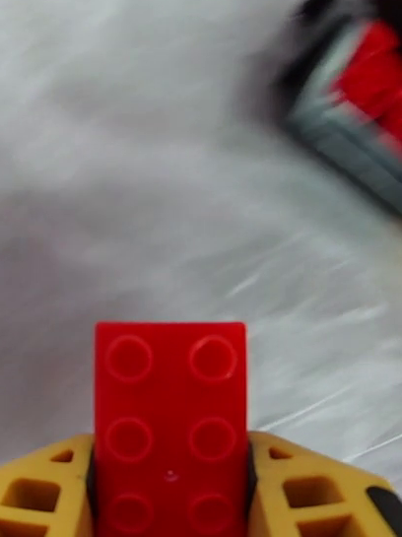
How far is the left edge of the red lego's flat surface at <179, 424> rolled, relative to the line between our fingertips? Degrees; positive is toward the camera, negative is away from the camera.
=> 3
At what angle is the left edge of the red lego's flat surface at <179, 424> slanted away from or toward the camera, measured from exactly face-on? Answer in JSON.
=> {"direction": "toward", "degrees": 4}
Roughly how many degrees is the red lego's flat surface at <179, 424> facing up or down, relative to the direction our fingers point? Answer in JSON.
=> {"direction": "up", "degrees": 43}
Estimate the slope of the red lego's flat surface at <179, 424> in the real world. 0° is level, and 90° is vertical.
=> 19°.
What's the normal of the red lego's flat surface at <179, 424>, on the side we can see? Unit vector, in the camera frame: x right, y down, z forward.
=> x=0.12, y=-0.22, z=-0.97
